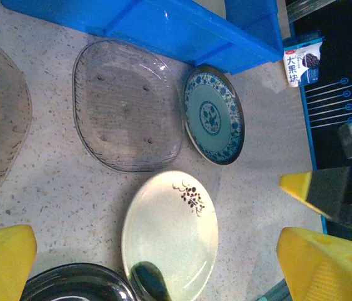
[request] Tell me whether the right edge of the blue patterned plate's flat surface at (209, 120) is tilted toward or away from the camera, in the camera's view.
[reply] away from the camera
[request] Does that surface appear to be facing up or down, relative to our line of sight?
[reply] up
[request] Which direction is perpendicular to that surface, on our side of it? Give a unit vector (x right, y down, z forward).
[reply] x=0.70, y=-0.15, z=-0.70
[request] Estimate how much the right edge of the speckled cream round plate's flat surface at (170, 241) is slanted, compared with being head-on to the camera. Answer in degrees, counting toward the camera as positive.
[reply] -44
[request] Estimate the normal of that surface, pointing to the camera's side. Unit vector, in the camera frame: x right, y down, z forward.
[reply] x=0.71, y=-0.13, z=-0.69
